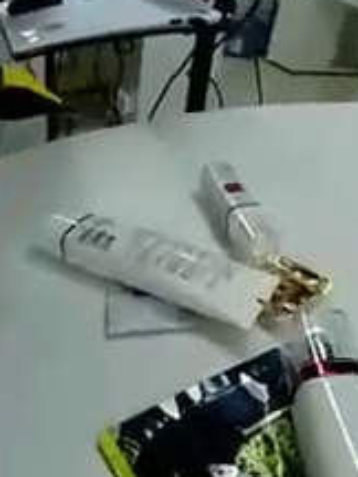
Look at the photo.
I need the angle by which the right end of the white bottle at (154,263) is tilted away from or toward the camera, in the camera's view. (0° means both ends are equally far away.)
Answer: 23° toward.
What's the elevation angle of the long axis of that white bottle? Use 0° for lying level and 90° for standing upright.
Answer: 3°.
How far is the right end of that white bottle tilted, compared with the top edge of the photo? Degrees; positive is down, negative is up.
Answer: 19
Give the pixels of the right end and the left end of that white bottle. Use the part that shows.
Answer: (269,305) and (40,224)
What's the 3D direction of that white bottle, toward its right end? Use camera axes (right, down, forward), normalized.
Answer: x=0.89, y=0.32, z=-0.33
